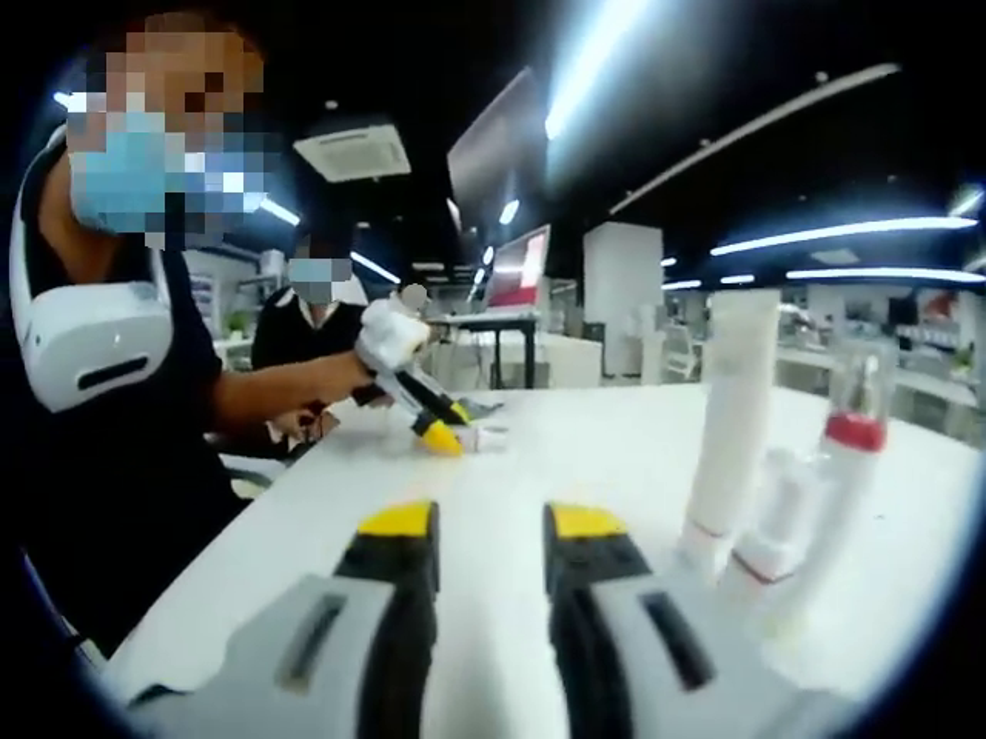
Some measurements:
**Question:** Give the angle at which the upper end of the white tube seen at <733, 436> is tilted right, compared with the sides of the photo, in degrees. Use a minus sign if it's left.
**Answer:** 9

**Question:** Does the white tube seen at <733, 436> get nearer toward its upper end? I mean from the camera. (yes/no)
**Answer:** yes

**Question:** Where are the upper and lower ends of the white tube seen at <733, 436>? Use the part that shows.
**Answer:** <741, 290> and <694, 576>

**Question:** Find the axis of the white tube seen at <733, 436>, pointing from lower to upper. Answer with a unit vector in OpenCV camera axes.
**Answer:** (-0.03, -0.99, -0.13)

